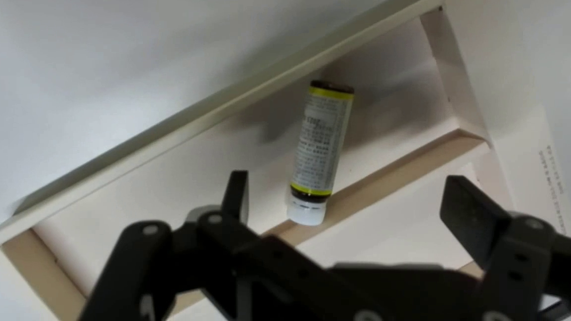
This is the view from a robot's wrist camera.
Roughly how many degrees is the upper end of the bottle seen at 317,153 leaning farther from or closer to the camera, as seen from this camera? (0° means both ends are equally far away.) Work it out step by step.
Ends: upper 329,81; lower 305,224
Axis, lower to upper (right, down, forward): [0.14, -0.96, -0.24]
Result: closer to the camera by 13°

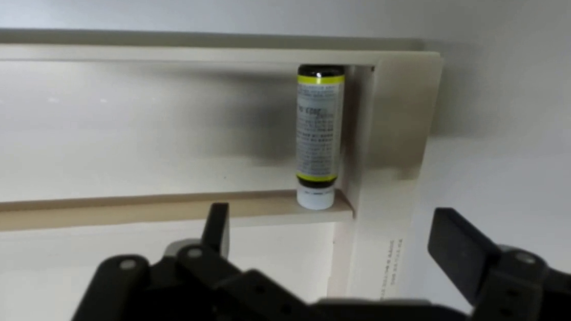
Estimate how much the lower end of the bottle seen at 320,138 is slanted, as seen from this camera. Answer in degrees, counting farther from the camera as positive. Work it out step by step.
Ends: lower 314,209; upper 325,64
Axis, upper to lower (right, down, forward): [-0.03, 0.92, 0.39]
Result: 20

